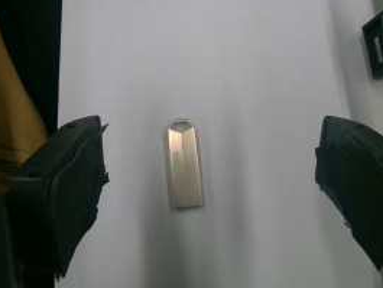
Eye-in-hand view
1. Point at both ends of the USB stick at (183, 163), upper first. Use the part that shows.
(179, 120) and (188, 208)
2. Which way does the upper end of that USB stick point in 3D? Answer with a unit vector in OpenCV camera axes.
x=-0.11, y=-0.98, z=0.14
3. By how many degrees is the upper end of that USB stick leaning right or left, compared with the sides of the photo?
6 degrees left
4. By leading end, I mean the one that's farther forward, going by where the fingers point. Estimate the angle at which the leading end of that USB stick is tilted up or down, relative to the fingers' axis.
58 degrees up
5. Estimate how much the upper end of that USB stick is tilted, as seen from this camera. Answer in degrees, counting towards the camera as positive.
-5
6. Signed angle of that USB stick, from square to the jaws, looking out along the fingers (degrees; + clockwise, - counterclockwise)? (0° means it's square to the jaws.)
-7
